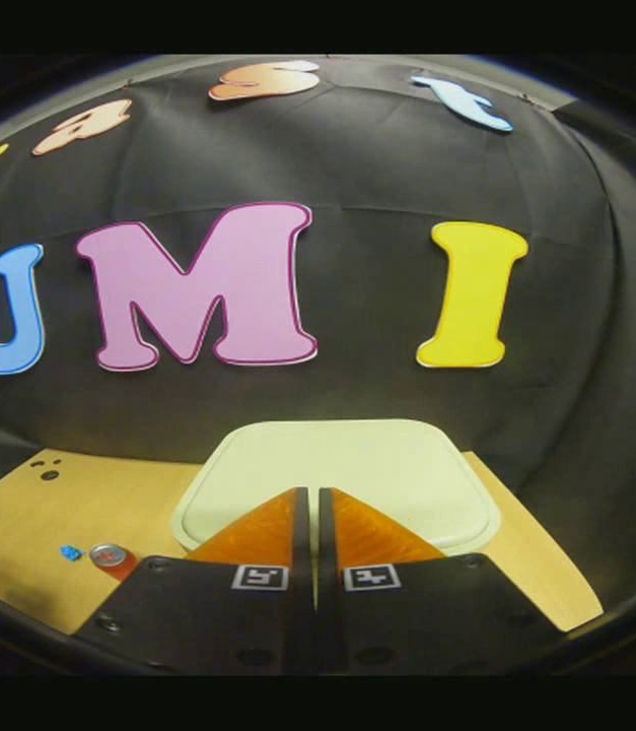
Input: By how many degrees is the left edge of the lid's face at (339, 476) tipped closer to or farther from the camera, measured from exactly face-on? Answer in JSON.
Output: {"direction": "none", "degrees": 0}
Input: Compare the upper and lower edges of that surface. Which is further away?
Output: Upper
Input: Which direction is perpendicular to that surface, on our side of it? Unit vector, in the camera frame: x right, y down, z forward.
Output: x=-0.04, y=-0.97, z=-0.26
